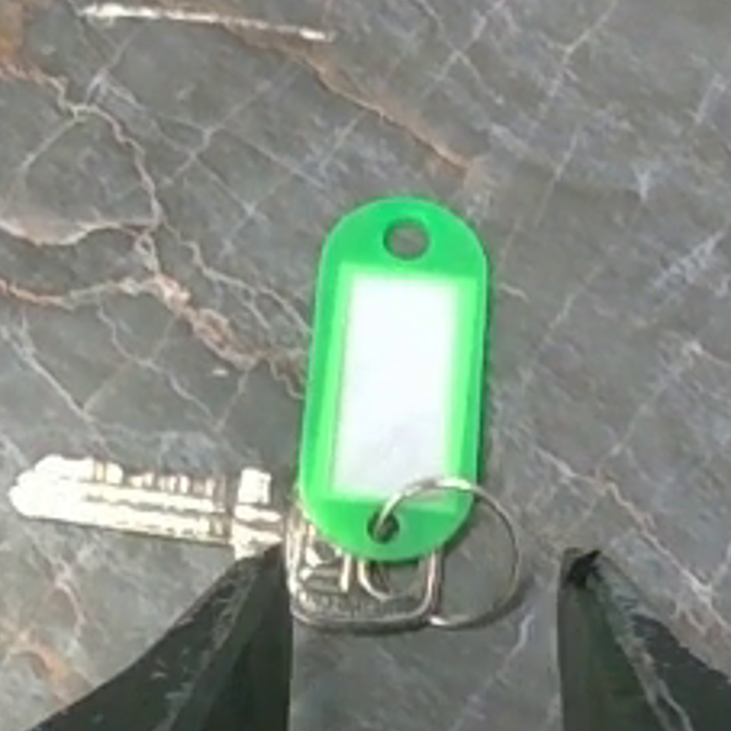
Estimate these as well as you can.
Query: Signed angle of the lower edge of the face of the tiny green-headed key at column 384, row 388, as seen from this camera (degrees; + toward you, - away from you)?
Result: 20
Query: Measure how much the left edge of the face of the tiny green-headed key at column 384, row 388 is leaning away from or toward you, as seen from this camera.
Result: toward by 4 degrees
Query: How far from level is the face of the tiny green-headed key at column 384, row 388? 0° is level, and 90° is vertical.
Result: 1 degree
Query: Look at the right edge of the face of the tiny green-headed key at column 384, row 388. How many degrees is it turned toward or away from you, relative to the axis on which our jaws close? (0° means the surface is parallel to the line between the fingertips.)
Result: away by 6 degrees
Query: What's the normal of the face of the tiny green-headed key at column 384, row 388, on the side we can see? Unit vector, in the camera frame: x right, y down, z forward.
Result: x=0.05, y=-0.35, z=-0.94
